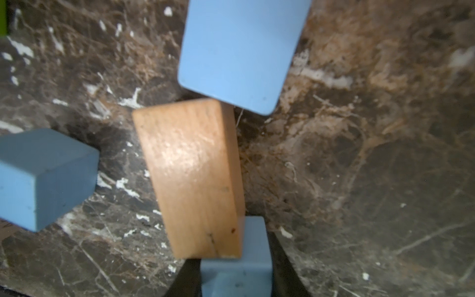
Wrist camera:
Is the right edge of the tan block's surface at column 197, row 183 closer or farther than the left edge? Closer.
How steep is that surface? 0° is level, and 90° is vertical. 1°.
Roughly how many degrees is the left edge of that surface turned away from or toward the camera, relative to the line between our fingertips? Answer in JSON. {"direction": "away", "degrees": 4}
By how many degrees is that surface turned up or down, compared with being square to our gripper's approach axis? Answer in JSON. {"direction": "up", "degrees": 8}
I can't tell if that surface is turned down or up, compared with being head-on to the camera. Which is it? Down.
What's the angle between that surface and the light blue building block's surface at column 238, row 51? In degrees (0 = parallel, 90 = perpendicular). 1°.
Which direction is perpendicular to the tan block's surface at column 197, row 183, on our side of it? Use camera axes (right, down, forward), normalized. x=-0.07, y=0.32, z=-0.95
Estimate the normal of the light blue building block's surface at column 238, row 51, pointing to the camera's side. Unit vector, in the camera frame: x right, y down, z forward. x=-0.08, y=0.32, z=-0.94
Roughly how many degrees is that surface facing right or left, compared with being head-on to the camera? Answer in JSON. {"direction": "left", "degrees": 4}
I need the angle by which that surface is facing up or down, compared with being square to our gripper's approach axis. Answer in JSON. {"direction": "up", "degrees": 8}
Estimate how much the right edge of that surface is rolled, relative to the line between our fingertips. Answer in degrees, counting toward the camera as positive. 4
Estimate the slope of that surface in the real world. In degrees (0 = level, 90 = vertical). 1°.
